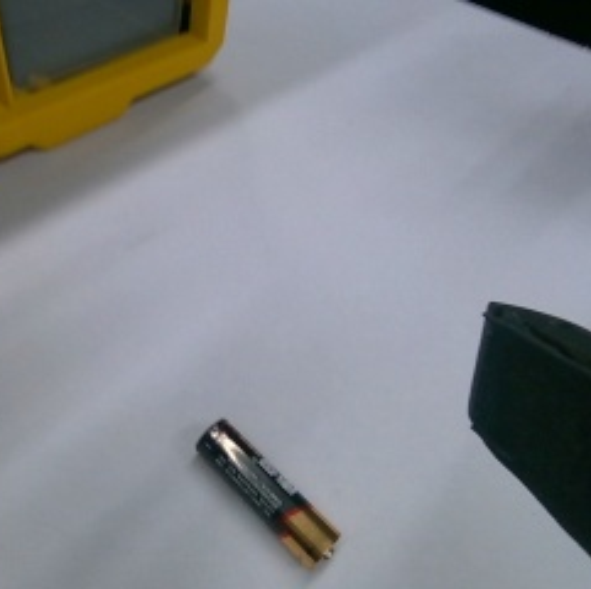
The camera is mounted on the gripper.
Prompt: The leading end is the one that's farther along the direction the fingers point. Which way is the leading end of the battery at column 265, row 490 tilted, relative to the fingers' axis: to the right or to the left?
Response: Left

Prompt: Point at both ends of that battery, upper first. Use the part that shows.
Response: column 207, row 430 and column 330, row 557

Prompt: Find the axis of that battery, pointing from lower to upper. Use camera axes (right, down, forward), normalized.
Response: x=-0.75, y=-0.60, z=0.29

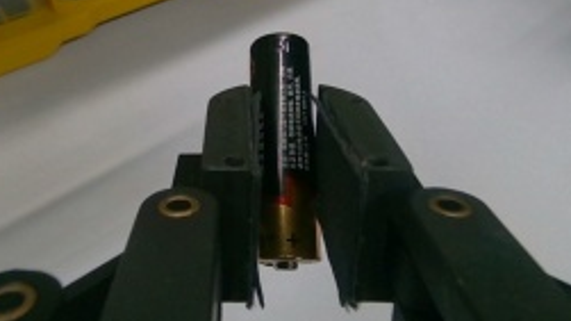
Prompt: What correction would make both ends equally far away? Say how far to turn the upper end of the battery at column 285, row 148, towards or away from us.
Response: Turn it 23° towards us

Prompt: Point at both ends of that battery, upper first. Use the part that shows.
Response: column 279, row 34 and column 291, row 267

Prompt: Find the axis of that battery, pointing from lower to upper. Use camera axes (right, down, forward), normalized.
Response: x=-0.04, y=-0.94, z=0.35

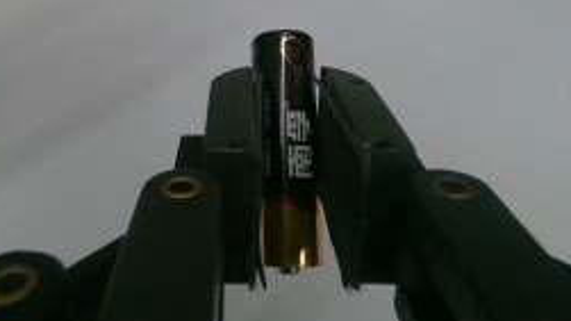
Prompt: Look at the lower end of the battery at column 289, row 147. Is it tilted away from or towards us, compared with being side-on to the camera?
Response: Towards

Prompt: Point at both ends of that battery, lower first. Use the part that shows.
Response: column 292, row 272 and column 287, row 30

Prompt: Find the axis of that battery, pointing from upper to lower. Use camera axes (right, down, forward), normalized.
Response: x=0.01, y=0.99, z=-0.11

